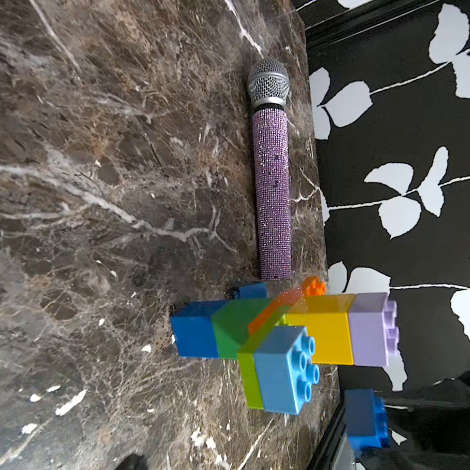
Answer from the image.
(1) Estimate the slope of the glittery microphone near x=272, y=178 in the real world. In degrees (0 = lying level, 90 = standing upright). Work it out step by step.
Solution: Ends: upper x=268, y=58; lower x=276, y=279
Axis, lower to upper (right, down, forward): [-0.04, -0.99, 0.10]
Up: [0.85, -0.13, -0.51]
Result: 3°.
